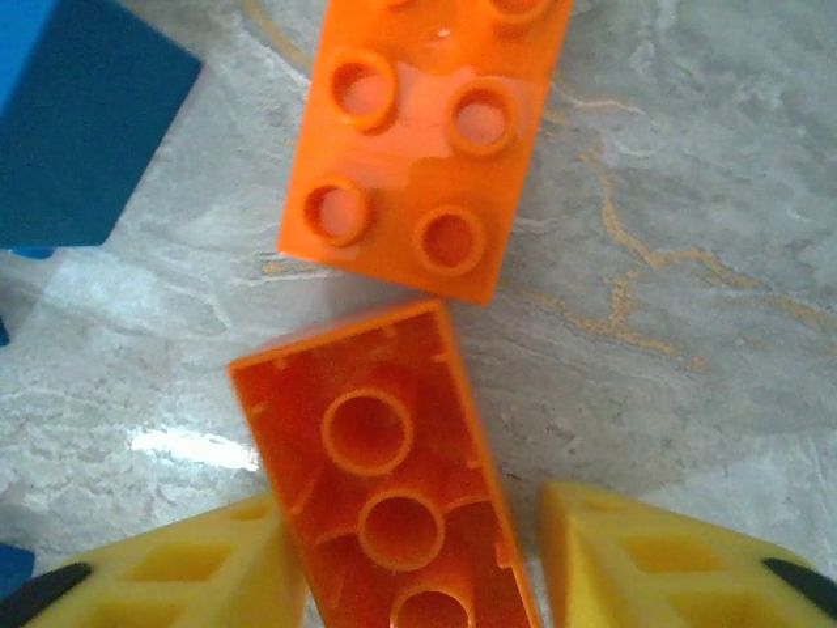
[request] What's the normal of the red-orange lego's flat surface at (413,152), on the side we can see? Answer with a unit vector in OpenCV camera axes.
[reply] [-0.09, 0.14, -0.99]
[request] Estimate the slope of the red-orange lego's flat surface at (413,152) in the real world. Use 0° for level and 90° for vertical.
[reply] 1°
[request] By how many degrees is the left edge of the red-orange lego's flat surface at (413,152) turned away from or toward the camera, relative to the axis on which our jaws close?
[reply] away by 5°
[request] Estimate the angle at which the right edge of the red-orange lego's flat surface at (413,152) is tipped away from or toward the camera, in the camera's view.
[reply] toward by 6°
